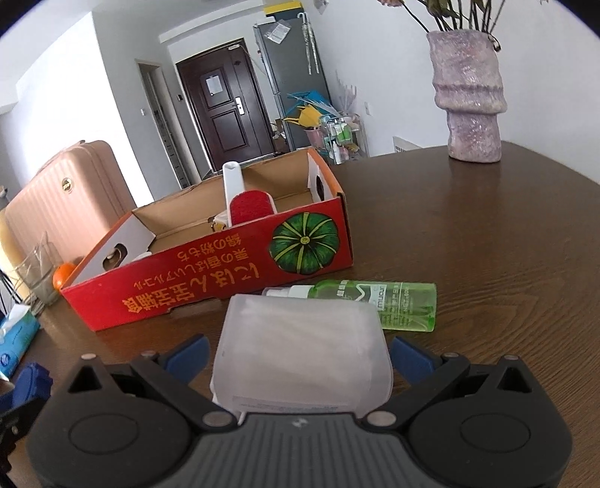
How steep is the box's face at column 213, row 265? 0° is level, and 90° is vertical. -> 87 degrees.
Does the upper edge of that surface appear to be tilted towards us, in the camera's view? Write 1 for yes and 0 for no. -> 1
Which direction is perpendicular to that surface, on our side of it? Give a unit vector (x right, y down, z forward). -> [0.10, 0.53, -0.84]
